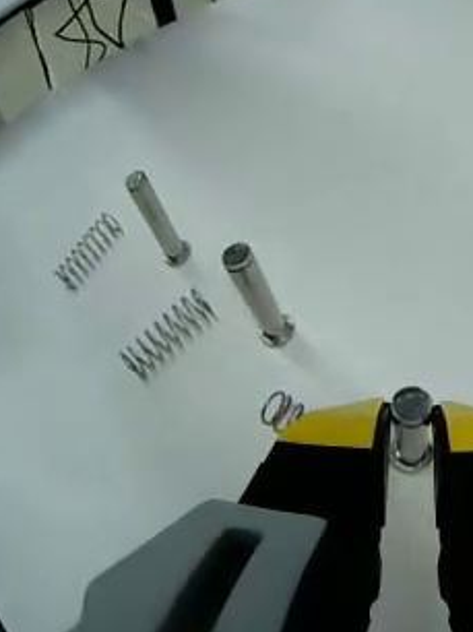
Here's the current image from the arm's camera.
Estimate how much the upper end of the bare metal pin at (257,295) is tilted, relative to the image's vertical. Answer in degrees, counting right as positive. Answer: -29
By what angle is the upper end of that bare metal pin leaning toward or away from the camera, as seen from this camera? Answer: Toward the camera by 54°.
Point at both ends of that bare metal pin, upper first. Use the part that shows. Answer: (231,245) and (285,344)
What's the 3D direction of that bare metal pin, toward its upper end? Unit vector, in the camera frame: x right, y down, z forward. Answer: x=-0.33, y=-0.49, z=-0.80
